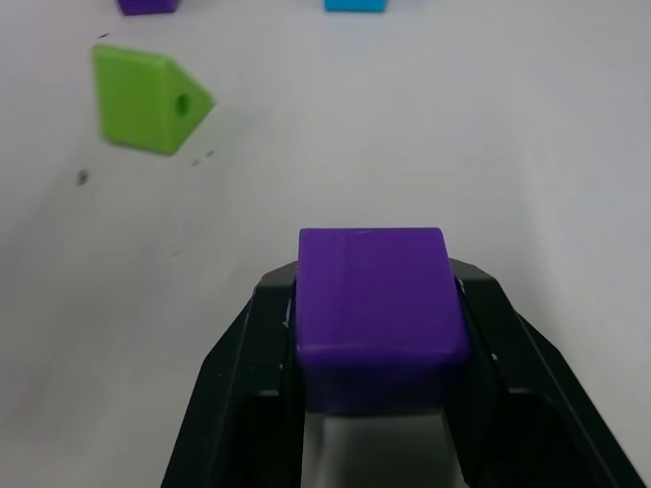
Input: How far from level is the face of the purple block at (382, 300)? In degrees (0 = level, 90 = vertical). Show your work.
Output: Normal (right, down, forward): (-0.01, -0.63, -0.78)
Up: (-0.07, -0.61, -0.79)
Result: 3 degrees
